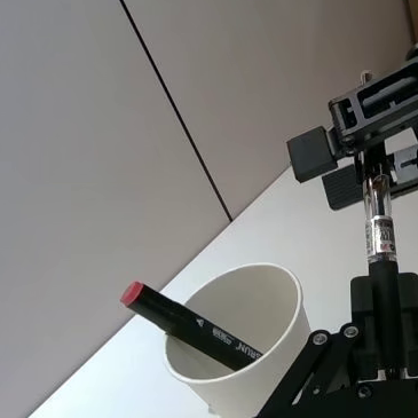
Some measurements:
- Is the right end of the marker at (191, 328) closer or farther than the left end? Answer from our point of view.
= Farther
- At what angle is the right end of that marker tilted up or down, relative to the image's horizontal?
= 31 degrees down
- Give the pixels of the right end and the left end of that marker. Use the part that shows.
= (255, 365) and (126, 289)
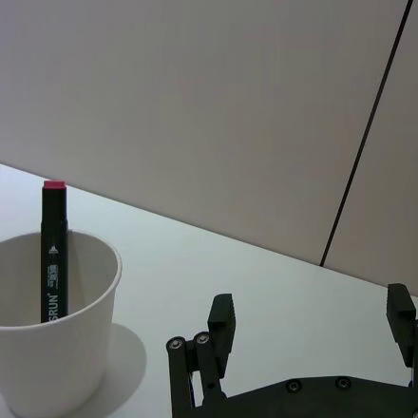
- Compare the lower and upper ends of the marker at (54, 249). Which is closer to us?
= The upper end
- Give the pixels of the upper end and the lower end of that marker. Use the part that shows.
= (55, 180) and (52, 320)
